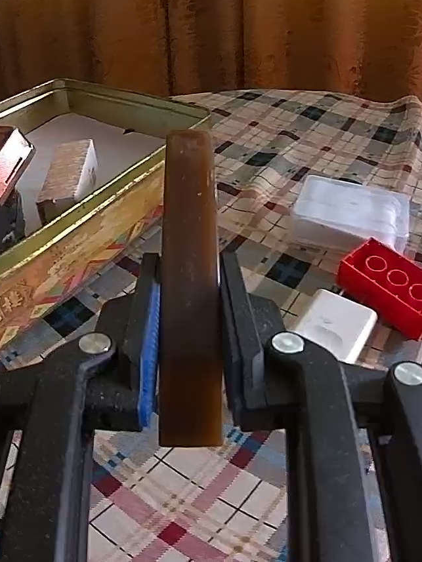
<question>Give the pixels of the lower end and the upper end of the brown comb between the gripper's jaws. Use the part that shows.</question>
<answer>190,446 and 189,130</answer>
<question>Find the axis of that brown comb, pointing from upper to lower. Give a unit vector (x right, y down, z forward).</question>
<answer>(0.03, 0.95, -0.32)</answer>
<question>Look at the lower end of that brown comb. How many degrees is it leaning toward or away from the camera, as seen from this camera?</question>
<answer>Toward by 21°.</answer>
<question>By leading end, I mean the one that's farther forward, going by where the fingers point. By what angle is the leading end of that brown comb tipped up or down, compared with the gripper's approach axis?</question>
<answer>Up by 39°.</answer>
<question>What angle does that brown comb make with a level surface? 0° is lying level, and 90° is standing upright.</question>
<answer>25°.</answer>
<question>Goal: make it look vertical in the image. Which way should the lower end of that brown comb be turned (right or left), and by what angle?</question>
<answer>0°.</answer>
